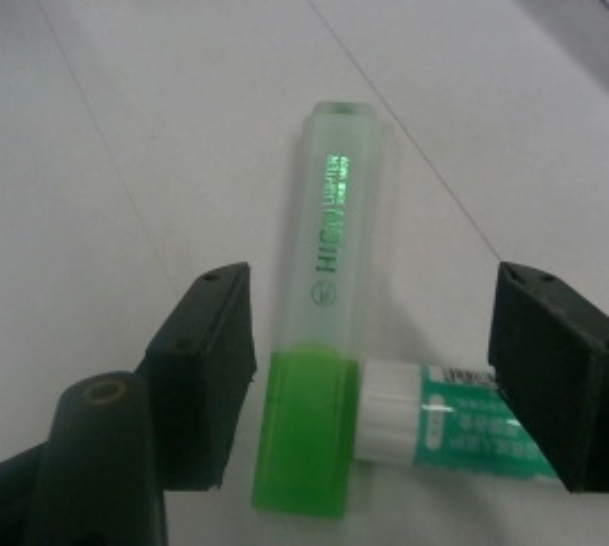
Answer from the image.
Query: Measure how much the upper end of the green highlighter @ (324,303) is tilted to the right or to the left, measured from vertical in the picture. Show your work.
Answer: Ends: upper (349,103); lower (298,513)
Result: To the right by 7 degrees.
